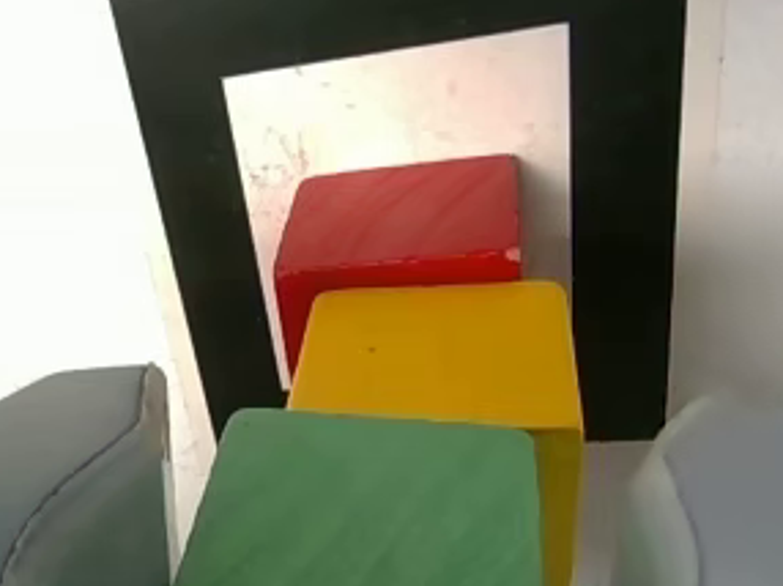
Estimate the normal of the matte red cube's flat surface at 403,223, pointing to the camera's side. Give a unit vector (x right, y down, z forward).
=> [-0.12, -0.86, -0.50]
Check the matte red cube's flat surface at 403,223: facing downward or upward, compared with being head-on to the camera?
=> Upward.
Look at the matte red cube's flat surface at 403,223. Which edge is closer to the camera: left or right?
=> The right edge.
